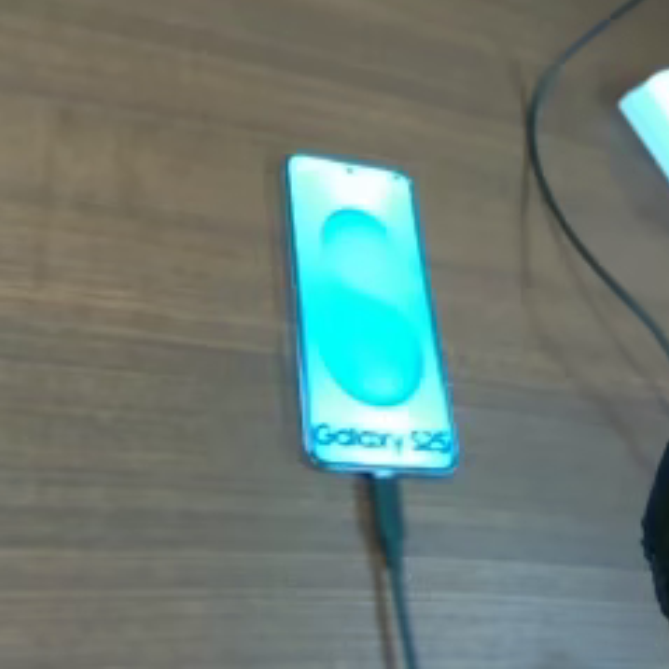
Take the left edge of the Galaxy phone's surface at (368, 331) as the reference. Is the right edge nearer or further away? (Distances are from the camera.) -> Further away
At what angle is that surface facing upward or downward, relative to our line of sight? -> Upward by 23°
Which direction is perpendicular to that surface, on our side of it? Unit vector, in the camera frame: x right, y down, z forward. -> [0.45, -0.34, -0.82]
